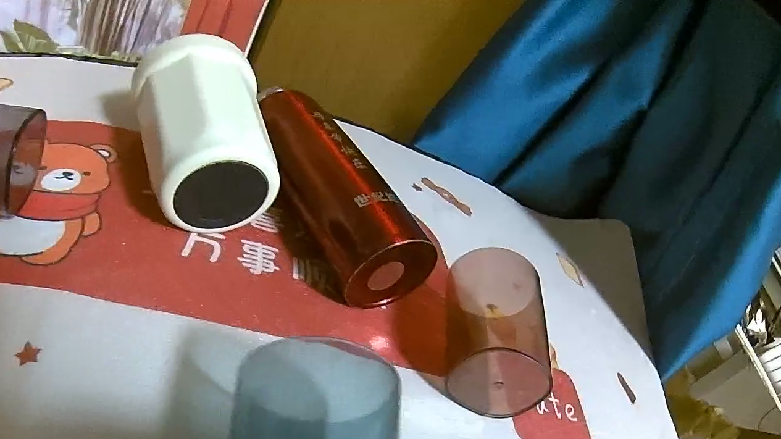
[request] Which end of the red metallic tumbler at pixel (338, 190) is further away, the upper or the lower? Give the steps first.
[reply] Ends: lower (402, 296); upper (267, 90)
Axis, upper to lower (right, down, forward): [0.45, 0.70, -0.56]
Result: Upper.
